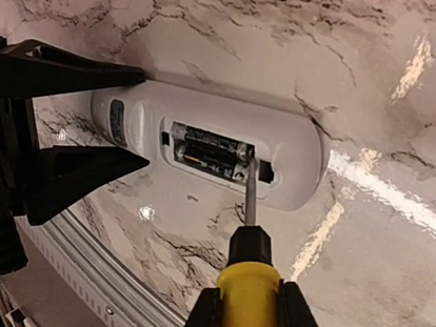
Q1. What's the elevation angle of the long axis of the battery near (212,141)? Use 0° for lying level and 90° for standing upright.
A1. 1°.

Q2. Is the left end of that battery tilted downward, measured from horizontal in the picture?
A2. No.

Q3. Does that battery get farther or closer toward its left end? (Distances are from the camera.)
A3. Farther.

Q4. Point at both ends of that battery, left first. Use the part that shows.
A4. (171,127) and (253,153)

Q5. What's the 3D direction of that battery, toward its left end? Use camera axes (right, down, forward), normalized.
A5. (-0.82, -0.29, 0.49)

